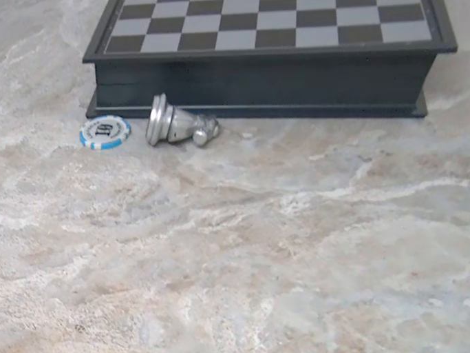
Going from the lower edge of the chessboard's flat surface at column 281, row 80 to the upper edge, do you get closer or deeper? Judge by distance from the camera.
closer
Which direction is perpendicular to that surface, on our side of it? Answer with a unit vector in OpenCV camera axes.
[-0.02, 0.49, -0.87]
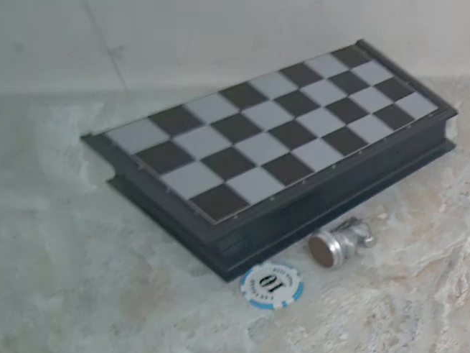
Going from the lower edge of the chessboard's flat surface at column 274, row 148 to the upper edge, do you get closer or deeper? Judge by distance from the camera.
deeper
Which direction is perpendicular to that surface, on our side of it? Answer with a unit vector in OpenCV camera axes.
[-0.17, -0.74, -0.65]
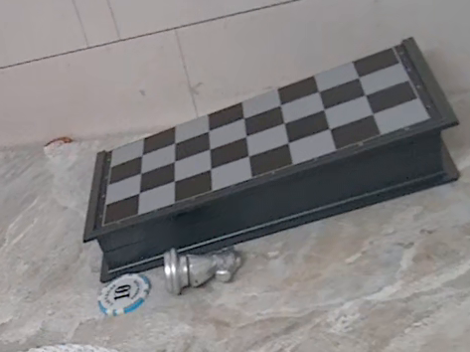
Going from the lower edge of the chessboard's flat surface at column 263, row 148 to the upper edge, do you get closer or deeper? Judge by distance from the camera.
deeper
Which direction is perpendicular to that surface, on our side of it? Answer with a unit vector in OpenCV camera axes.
[-0.26, -0.83, -0.50]
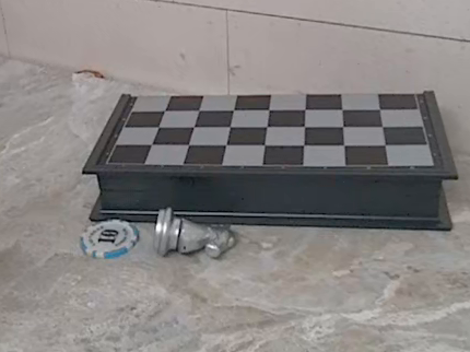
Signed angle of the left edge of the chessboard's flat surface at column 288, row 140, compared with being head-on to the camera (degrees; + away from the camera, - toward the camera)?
1
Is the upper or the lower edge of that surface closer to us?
the lower edge
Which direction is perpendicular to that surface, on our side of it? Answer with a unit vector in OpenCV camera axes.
[-0.04, -0.86, -0.50]
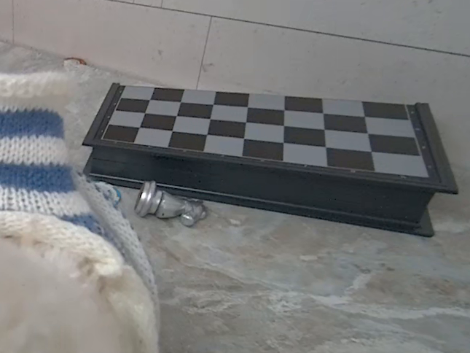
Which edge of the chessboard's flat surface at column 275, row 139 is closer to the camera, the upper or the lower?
the lower edge
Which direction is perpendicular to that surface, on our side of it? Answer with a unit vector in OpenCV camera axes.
[0.18, -0.82, -0.55]
